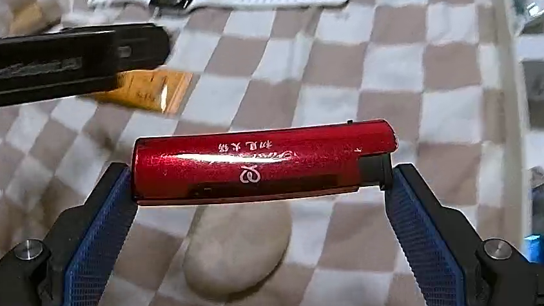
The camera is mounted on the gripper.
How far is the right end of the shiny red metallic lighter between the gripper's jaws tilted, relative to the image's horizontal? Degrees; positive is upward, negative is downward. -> 6
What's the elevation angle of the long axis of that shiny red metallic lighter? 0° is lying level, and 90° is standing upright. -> 11 deg
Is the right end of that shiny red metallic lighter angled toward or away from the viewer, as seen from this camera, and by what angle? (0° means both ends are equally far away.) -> 1 deg away
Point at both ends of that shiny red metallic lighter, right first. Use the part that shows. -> (397, 150) and (130, 176)
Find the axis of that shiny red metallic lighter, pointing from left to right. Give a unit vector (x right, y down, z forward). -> (0.99, -0.10, 0.04)
